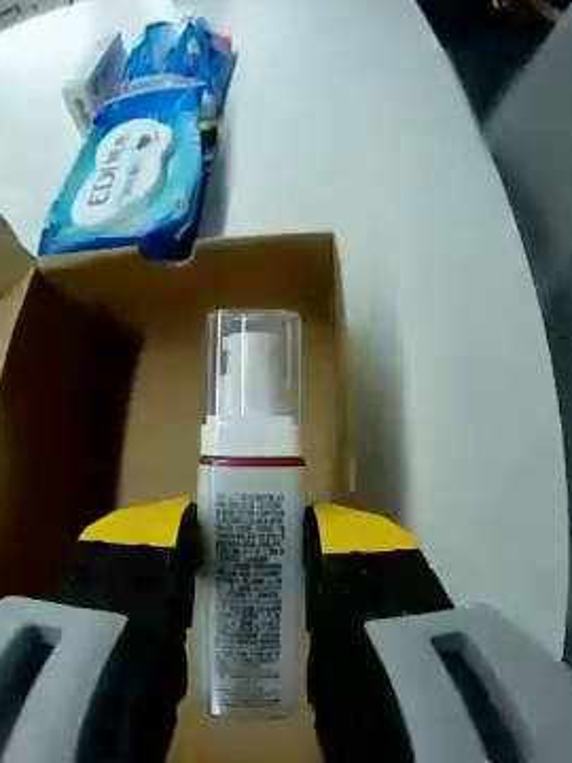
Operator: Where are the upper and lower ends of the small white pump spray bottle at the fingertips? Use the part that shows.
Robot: (257, 310) and (246, 716)
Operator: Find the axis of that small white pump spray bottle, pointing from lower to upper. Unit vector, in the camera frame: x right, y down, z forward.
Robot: [0.00, -0.97, 0.23]
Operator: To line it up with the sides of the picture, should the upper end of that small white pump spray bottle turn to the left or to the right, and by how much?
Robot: turn it left by 2°
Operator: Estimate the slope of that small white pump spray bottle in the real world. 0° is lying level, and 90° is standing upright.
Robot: 6°
